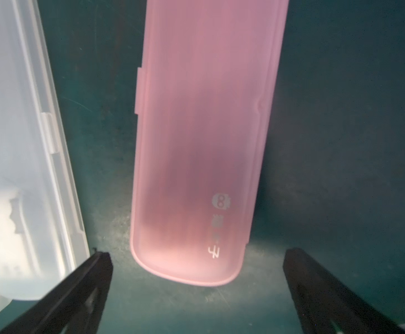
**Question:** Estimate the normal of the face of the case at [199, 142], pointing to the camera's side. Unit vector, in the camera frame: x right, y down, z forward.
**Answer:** [-0.03, 0.13, -0.99]

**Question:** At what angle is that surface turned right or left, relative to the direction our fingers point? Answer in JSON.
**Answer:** {"direction": "left", "degrees": 4}

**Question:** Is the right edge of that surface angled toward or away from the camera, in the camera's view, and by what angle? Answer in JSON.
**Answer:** {"direction": "toward", "degrees": 2}

